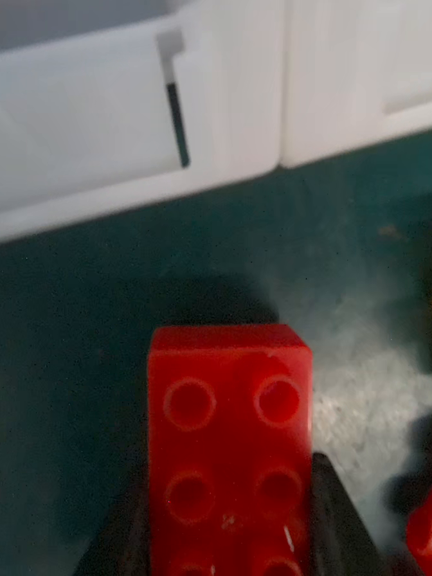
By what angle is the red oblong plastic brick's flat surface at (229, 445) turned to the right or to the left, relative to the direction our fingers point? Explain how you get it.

Normal (right, down, forward): (-0.01, 0.12, -0.99)
Fingers: (0.00, -0.58, 0.82)
Result: 0°

